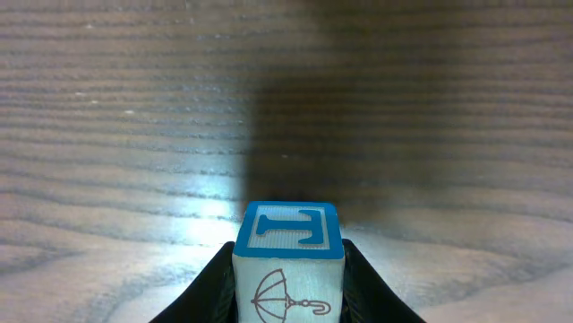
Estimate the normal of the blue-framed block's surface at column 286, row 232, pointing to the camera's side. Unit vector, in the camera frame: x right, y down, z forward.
[0.01, -0.92, -0.40]

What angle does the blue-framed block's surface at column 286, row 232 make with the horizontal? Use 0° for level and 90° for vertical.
78 degrees

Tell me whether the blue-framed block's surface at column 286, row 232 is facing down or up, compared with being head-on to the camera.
Up

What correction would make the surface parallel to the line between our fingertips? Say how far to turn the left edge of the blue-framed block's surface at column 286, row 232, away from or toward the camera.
0 degrees

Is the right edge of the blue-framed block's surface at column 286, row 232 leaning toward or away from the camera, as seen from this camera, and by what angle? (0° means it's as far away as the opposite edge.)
1 degree away

